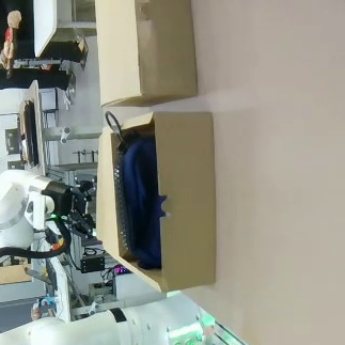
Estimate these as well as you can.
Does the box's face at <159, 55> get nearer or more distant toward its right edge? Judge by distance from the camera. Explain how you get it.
Normal (right, down, forward): x=0.42, y=0.03, z=-0.91
Result: More distant
